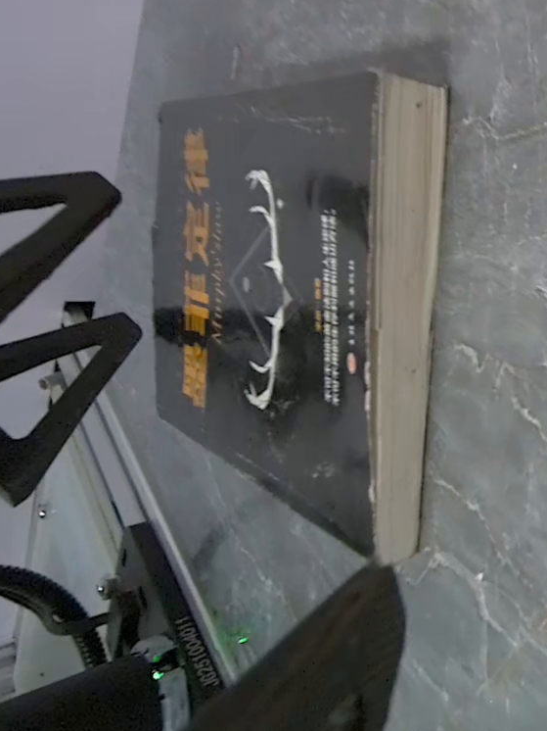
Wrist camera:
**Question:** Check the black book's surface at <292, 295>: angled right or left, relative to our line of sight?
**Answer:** left

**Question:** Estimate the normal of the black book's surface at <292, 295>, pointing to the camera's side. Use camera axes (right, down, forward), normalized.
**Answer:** x=-0.93, y=0.12, z=-0.35

